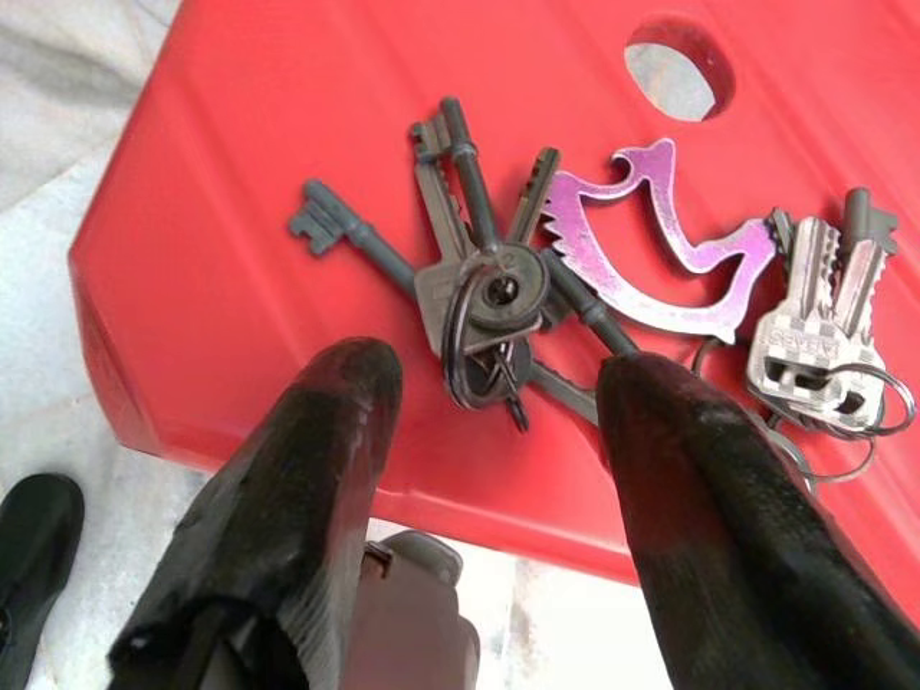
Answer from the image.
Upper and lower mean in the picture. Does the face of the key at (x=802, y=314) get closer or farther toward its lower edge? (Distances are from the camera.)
closer
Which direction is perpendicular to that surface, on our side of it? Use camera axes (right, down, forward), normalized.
(0.00, -0.36, -0.93)
